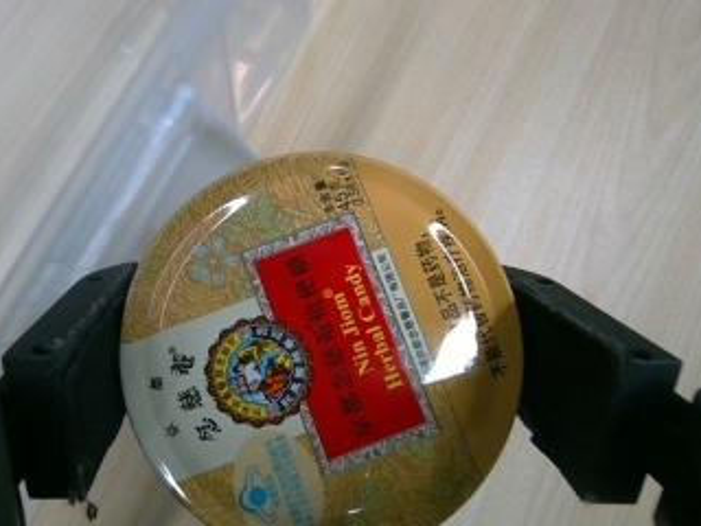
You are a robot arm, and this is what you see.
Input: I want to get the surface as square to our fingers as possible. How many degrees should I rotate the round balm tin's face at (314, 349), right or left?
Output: Turn it 1° right
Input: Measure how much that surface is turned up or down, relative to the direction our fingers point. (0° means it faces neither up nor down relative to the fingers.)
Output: 22° up
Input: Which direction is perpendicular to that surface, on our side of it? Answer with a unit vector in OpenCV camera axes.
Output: x=0.15, y=-0.08, z=-0.99
